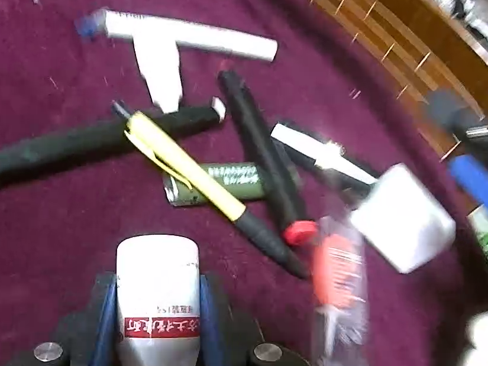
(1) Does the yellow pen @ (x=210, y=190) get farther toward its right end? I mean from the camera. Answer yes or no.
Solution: yes
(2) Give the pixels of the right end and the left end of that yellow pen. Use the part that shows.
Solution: (x=306, y=277) and (x=111, y=105)
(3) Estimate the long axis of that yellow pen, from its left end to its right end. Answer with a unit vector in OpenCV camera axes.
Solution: x=0.73, y=0.65, z=0.21
